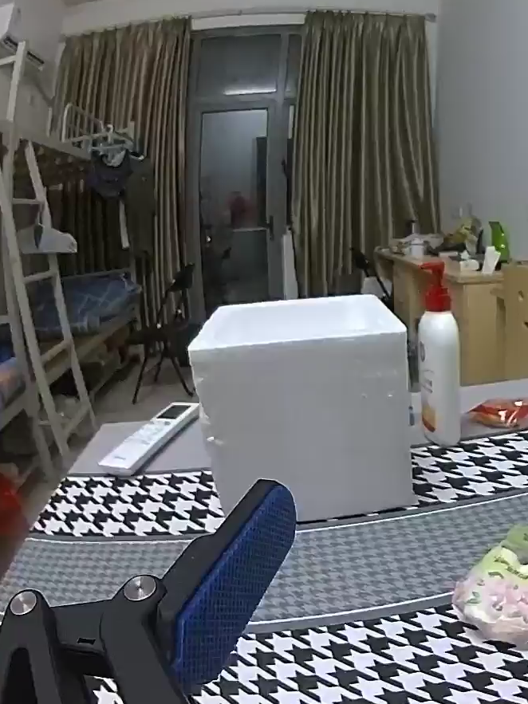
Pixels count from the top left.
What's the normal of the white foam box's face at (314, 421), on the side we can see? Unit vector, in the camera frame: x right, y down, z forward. [-0.05, 0.26, -0.96]
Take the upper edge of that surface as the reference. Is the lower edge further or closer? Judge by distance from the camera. Further
